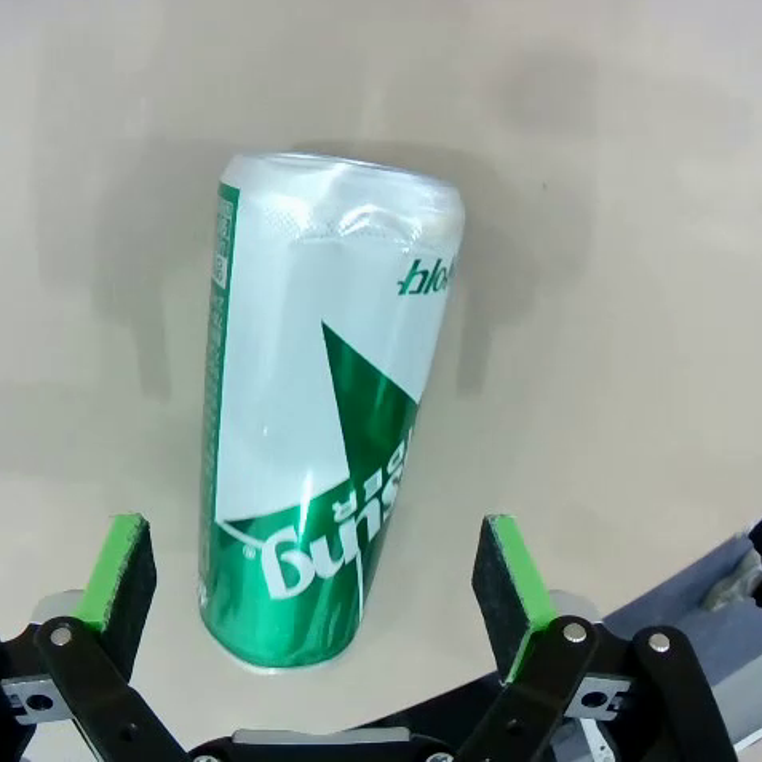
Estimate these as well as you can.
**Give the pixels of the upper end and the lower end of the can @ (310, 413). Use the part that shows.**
(338, 157) and (283, 668)

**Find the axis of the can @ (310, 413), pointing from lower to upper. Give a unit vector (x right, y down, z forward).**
[0.14, -0.91, -0.38]

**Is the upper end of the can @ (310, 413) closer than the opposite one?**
yes

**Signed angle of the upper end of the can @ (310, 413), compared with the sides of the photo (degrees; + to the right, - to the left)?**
6

